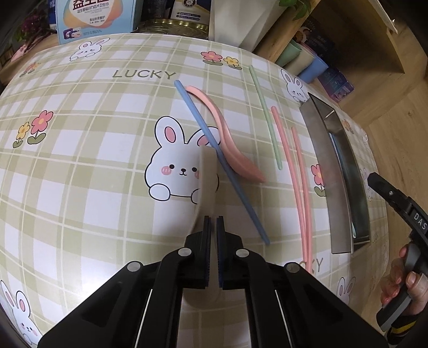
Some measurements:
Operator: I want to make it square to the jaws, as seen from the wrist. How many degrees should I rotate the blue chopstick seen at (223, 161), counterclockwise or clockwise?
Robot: Turn it clockwise by 31 degrees
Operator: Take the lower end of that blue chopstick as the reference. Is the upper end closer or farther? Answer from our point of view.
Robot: Farther
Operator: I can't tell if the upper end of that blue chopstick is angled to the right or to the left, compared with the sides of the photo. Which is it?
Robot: To the left
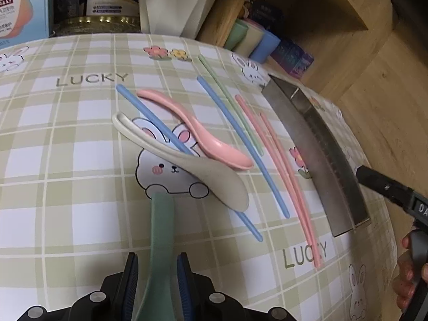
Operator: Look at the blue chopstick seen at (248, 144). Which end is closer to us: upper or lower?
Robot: The lower end
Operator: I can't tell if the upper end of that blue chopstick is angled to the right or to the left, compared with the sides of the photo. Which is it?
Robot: To the left
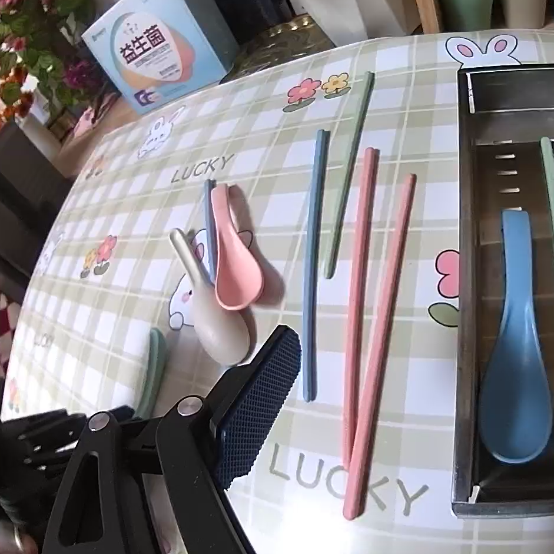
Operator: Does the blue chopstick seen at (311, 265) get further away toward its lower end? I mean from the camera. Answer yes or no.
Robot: No
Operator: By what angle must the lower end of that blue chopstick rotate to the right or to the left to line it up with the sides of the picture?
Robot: Turn it to the right by 3 degrees
